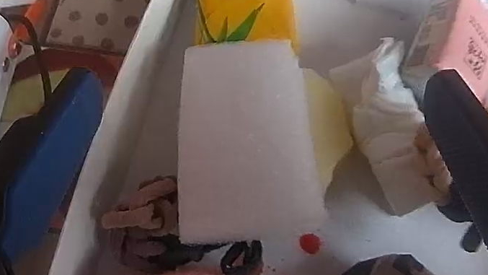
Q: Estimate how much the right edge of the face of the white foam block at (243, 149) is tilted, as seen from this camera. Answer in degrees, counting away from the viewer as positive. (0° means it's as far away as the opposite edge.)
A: 2
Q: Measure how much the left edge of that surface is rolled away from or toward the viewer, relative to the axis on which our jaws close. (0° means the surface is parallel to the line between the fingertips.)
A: toward by 3°
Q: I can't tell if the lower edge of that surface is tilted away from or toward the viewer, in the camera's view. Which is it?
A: toward
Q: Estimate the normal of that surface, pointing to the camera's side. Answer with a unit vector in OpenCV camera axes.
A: x=0.04, y=-0.37, z=-0.93
